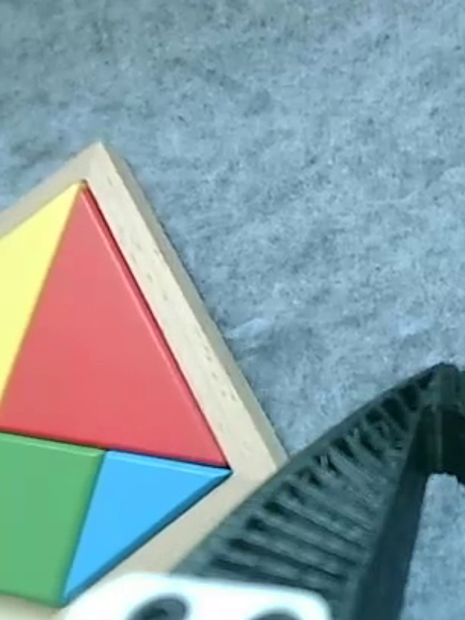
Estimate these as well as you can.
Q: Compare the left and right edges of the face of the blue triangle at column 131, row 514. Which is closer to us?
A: the right edge
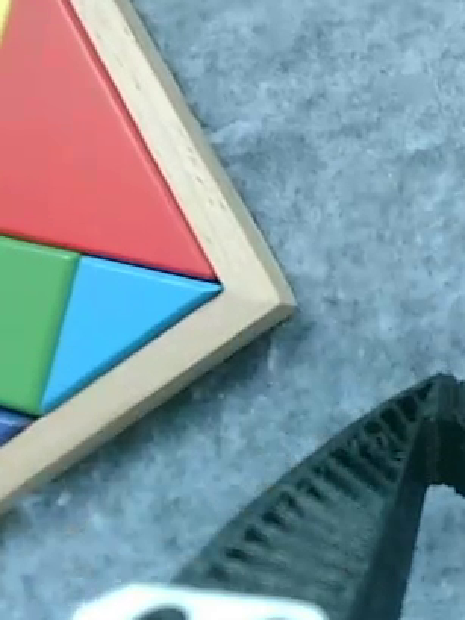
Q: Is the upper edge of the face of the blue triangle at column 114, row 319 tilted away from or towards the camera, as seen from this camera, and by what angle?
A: 5 degrees away from the camera
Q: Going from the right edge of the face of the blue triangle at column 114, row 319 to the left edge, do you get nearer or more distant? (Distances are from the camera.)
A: more distant
